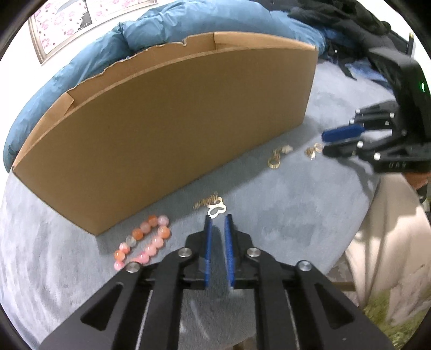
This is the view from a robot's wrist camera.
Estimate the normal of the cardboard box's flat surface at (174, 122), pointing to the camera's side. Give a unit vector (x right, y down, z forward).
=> x=0.52, y=0.67, z=-0.53
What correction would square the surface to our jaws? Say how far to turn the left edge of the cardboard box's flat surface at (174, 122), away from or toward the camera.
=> turn it 31° away from the camera
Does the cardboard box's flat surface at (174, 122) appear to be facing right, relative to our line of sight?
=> yes
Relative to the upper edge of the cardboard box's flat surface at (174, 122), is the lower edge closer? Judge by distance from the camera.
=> no
